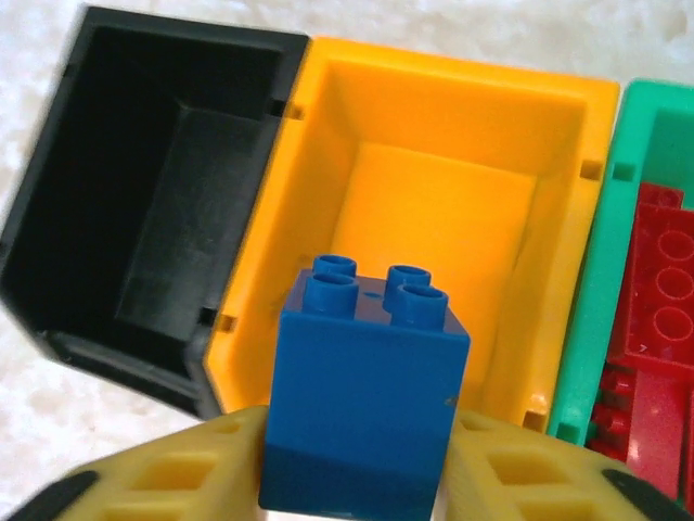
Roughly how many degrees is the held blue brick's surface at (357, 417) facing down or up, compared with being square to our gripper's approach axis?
Up by 11 degrees

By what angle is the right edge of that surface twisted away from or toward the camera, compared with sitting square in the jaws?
Toward by 2 degrees

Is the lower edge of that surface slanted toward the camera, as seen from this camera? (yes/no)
No

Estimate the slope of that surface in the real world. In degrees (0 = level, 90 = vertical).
27 degrees

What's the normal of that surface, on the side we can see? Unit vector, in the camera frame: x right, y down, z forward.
(-0.04, 0.25, -0.97)

